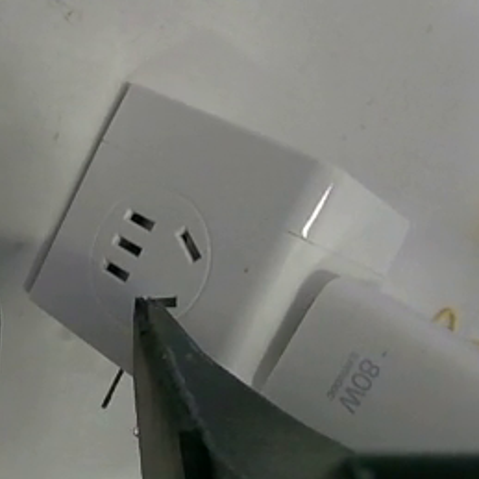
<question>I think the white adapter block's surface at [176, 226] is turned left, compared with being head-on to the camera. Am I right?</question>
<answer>yes</answer>
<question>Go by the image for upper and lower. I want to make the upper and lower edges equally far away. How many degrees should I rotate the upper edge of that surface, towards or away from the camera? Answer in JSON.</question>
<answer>{"turn": "towards", "degrees": 12}</answer>
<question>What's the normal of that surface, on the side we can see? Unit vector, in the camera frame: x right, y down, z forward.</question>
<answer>x=-0.40, y=-0.17, z=-0.90</answer>
